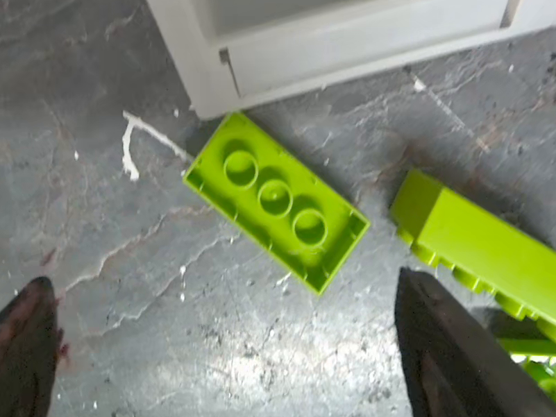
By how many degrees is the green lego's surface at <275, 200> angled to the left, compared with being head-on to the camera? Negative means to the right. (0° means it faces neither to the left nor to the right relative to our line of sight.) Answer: -2
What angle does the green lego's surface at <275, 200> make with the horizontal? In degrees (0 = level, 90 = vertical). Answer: 1 degree
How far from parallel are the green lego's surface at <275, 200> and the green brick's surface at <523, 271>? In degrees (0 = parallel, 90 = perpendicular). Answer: 0 degrees
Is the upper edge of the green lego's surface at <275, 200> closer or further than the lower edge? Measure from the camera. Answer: closer
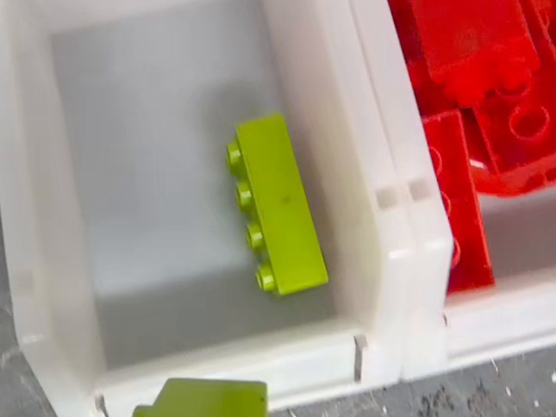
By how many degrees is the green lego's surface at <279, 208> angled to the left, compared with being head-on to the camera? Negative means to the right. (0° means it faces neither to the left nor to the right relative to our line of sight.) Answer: -6
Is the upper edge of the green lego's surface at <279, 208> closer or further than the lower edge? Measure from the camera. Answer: further
